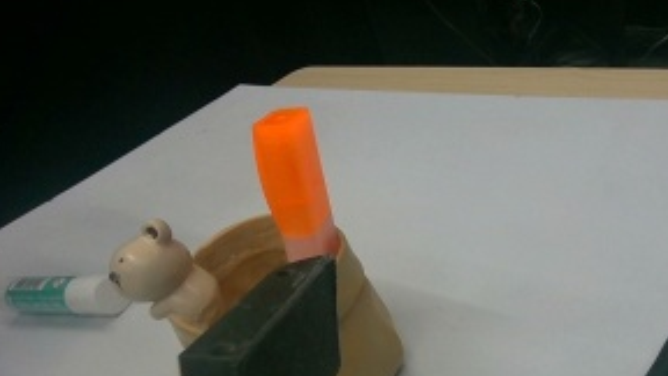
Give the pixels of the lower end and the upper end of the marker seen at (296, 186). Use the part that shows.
(315, 258) and (276, 110)
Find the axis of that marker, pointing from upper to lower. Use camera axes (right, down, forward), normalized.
(0.20, 0.94, 0.29)
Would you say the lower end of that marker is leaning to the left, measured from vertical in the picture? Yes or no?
no
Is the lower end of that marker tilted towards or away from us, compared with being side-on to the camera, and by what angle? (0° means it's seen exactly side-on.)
16 degrees away
